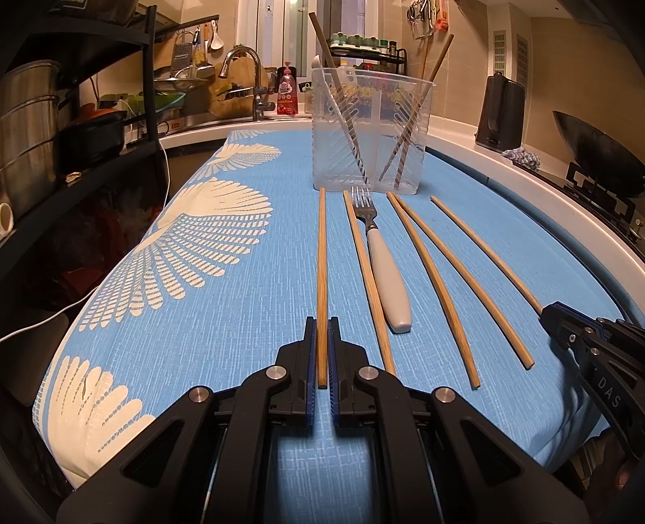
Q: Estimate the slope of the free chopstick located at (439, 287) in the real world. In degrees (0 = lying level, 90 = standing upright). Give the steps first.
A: Ends: lower (478, 387); upper (389, 191)
Axis, upper to lower (right, down, forward): (-0.03, 0.60, -0.80)
Up: (0.02, -0.80, -0.60)
Result: 0 degrees.
